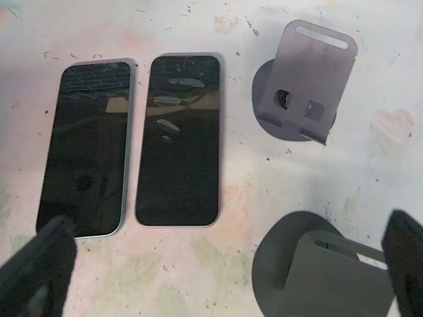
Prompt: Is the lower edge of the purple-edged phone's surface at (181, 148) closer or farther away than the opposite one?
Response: Closer.

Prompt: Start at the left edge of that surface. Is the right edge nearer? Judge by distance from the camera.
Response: Yes.

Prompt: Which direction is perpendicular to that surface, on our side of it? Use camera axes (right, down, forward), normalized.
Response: [-0.07, -0.18, -0.98]

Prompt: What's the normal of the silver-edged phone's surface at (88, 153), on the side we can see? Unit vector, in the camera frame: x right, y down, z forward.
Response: [-0.04, -0.19, -0.98]

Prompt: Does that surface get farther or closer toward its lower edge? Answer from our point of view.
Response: Closer.

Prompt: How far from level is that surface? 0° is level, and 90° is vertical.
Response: 1°.

